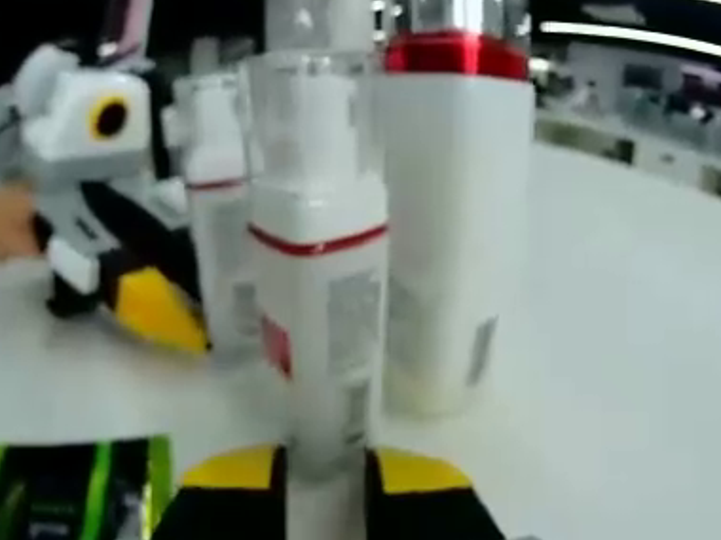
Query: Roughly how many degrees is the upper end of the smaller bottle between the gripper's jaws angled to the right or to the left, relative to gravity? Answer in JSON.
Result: {"direction": "left", "degrees": 2}
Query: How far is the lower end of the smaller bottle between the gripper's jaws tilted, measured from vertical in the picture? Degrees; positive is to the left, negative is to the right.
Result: -4
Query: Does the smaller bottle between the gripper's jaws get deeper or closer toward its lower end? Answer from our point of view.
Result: deeper
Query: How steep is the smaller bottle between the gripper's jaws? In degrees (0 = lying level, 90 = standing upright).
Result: 82 degrees
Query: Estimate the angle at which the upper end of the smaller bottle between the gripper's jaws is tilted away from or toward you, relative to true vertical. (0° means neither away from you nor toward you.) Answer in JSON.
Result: {"direction": "away", "degrees": 8}
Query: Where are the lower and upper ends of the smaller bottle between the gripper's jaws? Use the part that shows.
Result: column 337, row 475 and column 305, row 50
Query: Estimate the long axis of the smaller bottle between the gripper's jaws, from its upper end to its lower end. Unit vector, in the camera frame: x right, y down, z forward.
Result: x=0.04, y=0.95, z=0.32
